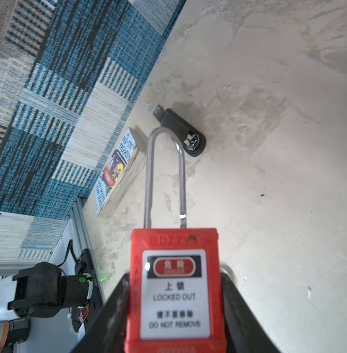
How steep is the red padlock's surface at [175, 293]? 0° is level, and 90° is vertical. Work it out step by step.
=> Normal (right, down, forward): [0.02, -0.32, -0.95]
Up: [-0.70, -0.27, -0.66]
Result: 46 degrees
